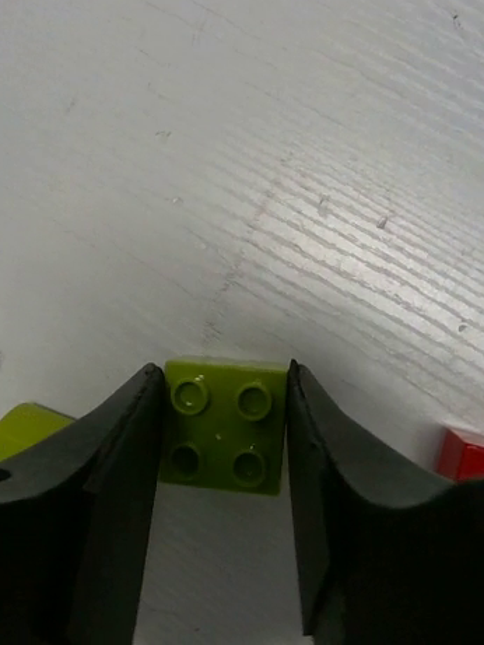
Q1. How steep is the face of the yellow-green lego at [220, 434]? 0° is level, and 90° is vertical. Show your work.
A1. Normal (right, down, forward): x=-0.15, y=0.06, z=-0.99
Up: x=-0.14, y=0.00, z=-0.99
Result: 4°

